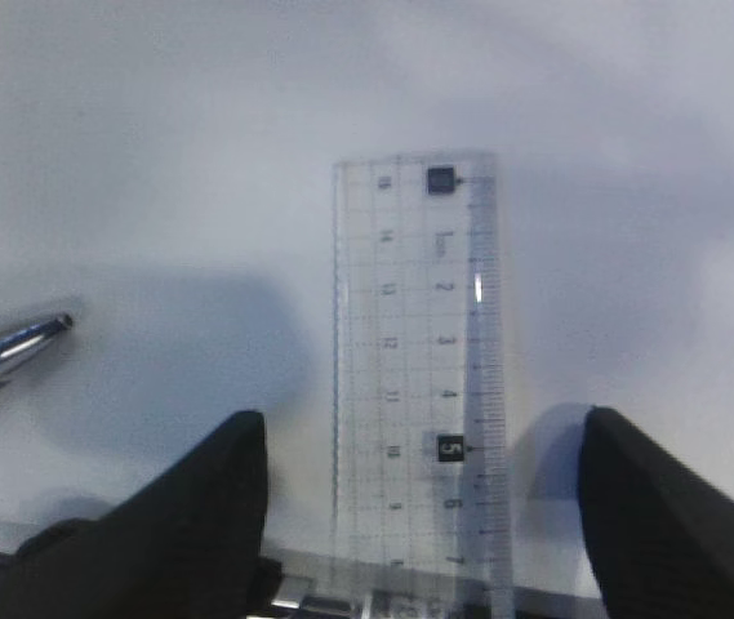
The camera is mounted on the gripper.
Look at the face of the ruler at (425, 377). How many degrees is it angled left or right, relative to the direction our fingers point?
1° left

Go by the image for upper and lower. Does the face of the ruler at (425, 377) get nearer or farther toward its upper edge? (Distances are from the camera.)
nearer

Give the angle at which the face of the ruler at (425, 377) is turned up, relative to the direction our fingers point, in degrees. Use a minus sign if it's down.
15

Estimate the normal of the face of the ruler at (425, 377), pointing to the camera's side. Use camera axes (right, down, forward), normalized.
x=-0.10, y=0.14, z=-0.99

